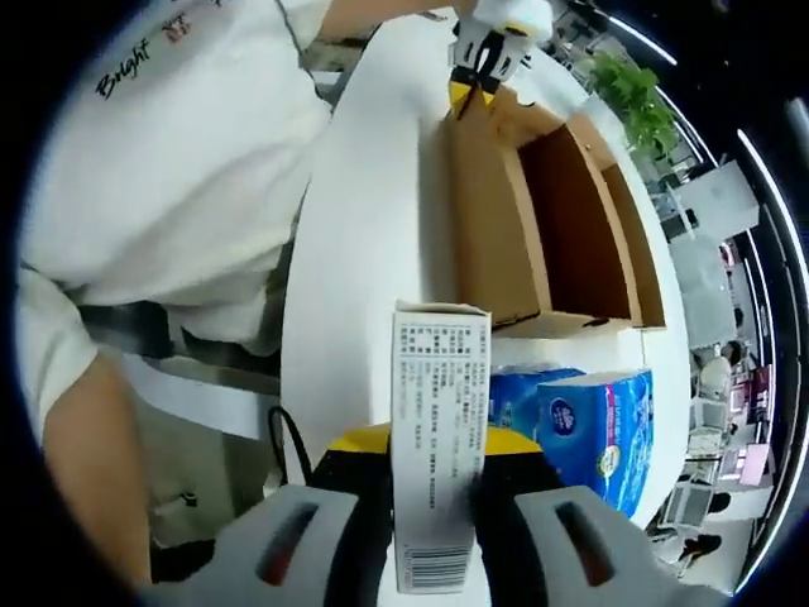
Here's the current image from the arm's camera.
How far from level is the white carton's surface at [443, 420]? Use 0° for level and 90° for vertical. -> 21 degrees.
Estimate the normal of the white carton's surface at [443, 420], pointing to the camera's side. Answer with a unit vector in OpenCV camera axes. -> x=-0.01, y=-0.11, z=-0.99
